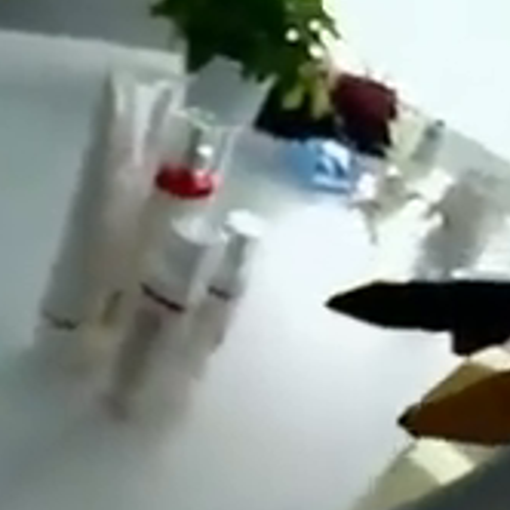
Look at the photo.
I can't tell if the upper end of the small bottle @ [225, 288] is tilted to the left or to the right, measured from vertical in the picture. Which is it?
right

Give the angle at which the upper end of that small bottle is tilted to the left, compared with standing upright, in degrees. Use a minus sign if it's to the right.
5

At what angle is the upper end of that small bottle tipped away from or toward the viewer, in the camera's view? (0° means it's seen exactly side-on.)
toward by 19 degrees

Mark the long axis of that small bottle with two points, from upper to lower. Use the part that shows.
[250, 212] and [197, 363]

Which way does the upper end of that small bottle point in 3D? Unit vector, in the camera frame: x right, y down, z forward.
x=0.32, y=-0.91, z=-0.27

